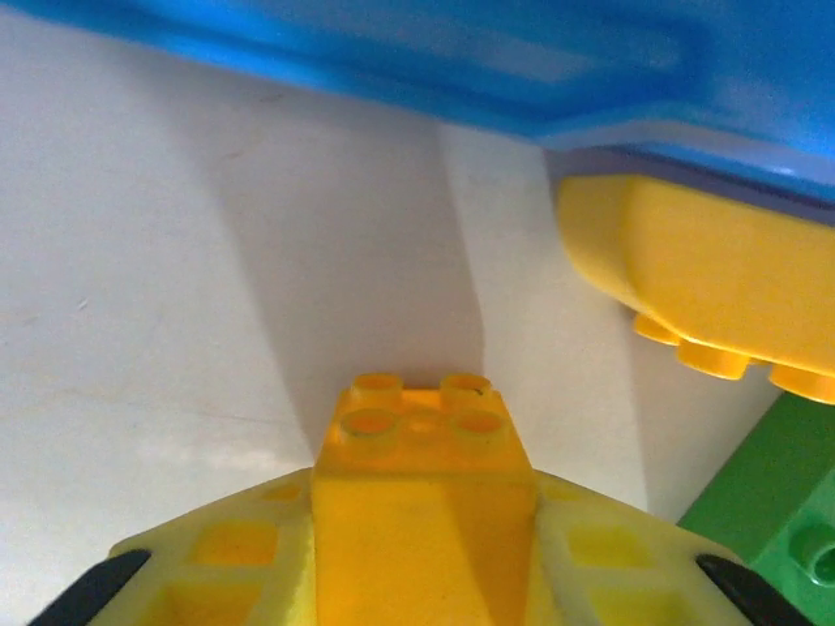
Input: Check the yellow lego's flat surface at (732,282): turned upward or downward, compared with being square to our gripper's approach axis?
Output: up
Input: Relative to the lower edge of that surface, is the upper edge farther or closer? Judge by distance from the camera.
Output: closer
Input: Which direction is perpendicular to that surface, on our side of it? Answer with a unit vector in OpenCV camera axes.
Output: x=0.02, y=0.28, z=-0.96
